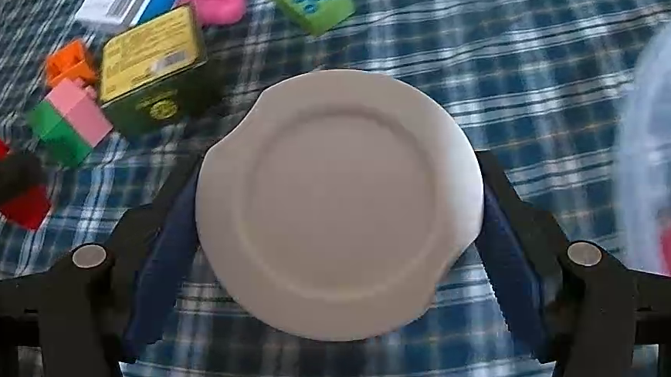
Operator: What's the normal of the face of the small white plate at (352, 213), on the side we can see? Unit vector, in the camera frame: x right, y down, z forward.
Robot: [-0.10, -0.28, -0.95]
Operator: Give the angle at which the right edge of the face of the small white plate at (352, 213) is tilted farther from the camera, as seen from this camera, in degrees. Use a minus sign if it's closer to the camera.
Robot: -4
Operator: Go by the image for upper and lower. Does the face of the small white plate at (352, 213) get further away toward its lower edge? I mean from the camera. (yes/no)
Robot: No.
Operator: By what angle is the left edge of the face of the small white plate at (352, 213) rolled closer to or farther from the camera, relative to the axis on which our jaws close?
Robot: Farther from the camera by 5°.
